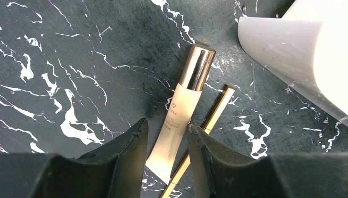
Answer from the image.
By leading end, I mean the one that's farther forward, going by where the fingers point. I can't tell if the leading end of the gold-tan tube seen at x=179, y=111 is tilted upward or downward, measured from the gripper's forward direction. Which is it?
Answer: upward
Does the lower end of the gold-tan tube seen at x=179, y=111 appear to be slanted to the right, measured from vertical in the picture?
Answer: no
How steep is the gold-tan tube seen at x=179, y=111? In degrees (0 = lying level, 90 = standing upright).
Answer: 1 degree
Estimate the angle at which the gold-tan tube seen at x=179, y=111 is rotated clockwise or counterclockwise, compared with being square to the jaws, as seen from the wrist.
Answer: clockwise by 19 degrees
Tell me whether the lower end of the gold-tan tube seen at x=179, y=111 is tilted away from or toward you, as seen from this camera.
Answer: away from me
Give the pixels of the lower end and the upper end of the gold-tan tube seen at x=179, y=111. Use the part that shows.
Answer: x=153, y=178 and x=205, y=46
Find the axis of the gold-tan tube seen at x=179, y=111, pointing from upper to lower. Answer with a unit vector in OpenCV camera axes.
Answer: x=-0.31, y=0.86, z=0.40
